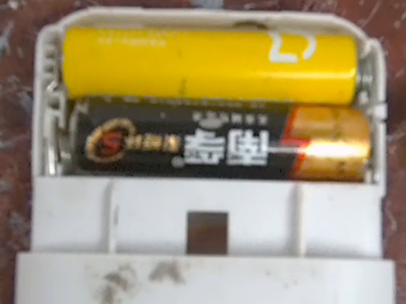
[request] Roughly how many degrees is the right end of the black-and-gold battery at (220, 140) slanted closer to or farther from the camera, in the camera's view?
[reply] 2° farther.
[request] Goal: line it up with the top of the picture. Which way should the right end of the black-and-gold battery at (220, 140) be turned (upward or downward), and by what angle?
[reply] Turn it 3° up.
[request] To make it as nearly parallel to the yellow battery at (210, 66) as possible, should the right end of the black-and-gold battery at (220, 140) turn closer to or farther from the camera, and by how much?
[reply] Turn it 1° closer to the camera.
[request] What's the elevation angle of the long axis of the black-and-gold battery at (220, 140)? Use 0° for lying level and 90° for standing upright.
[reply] 2°.
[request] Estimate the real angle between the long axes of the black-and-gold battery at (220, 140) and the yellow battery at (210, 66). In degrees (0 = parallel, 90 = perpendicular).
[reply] 1°.
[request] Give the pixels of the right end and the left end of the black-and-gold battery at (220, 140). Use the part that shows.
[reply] (371, 147) and (71, 134)
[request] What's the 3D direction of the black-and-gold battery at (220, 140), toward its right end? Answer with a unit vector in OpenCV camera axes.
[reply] x=1.00, y=0.04, z=0.01
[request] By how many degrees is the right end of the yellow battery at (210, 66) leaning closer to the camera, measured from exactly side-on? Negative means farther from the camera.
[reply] 0
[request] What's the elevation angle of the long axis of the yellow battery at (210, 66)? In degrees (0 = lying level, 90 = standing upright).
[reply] 3°.
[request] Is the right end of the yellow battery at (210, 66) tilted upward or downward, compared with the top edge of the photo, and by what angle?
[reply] 3° down.
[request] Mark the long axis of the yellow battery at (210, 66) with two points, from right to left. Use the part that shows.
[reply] (357, 74) and (62, 57)
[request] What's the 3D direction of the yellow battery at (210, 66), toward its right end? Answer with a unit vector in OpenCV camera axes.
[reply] x=1.00, y=0.05, z=-0.01
